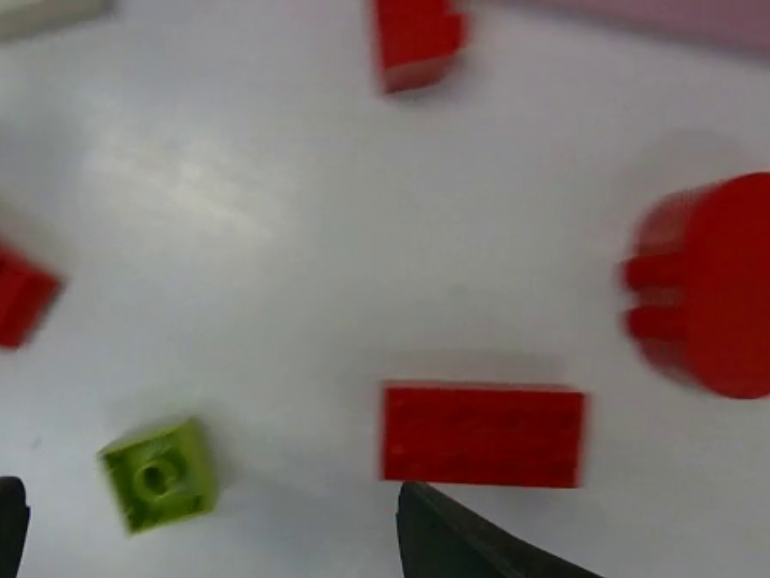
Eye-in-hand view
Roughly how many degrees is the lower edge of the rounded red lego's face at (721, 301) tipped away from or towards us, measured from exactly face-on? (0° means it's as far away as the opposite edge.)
away by 5 degrees
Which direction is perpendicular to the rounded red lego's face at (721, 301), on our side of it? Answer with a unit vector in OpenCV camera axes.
[0.06, 0.04, -1.00]
